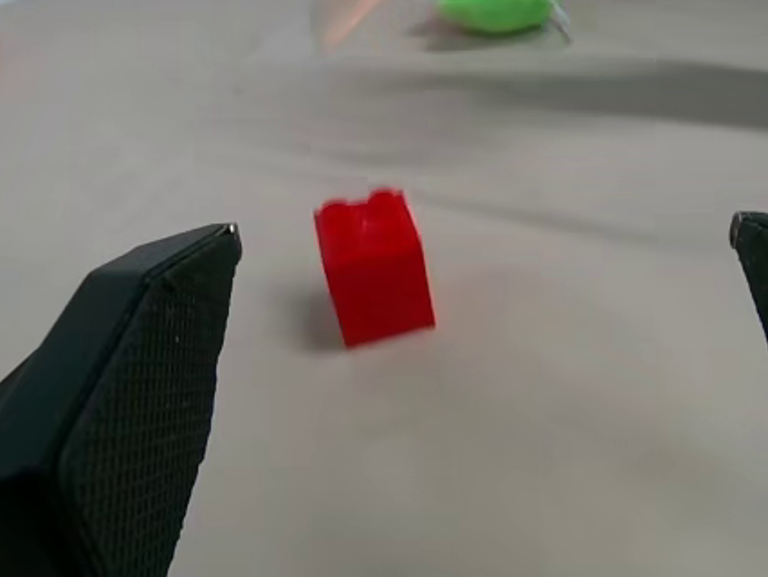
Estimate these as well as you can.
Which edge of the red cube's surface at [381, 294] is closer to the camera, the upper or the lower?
upper
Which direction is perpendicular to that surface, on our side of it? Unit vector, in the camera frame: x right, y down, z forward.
(0.15, 0.62, -0.77)
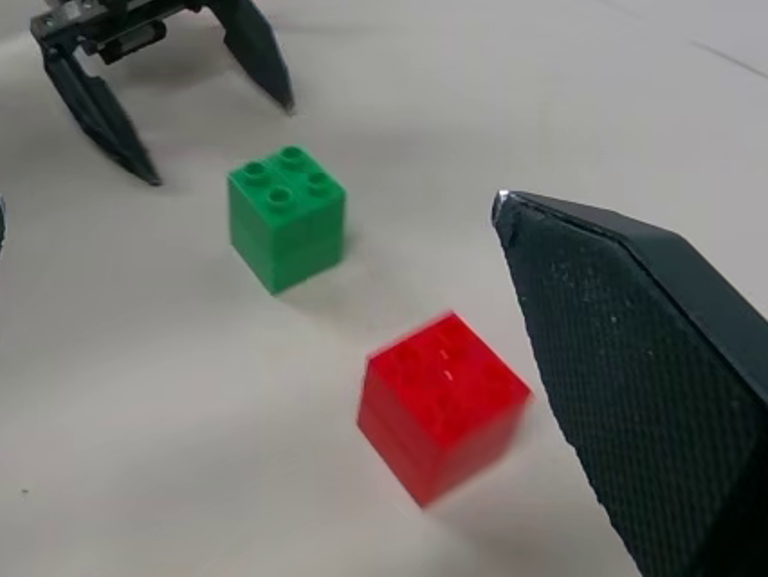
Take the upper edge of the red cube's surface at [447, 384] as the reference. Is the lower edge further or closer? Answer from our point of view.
closer
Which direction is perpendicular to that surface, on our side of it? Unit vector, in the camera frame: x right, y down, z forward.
(0.01, -0.63, -0.77)
